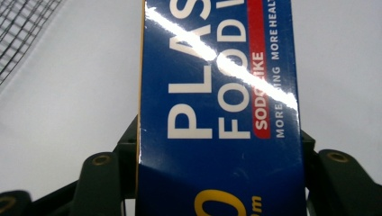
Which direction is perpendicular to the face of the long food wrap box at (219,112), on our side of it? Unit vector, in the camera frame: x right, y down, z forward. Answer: (-0.08, -0.15, -0.99)
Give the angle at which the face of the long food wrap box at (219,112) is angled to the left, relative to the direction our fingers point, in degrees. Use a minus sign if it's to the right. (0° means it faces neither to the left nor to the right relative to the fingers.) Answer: 6
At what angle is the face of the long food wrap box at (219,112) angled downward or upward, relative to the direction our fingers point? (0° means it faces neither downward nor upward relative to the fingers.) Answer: 27° upward.
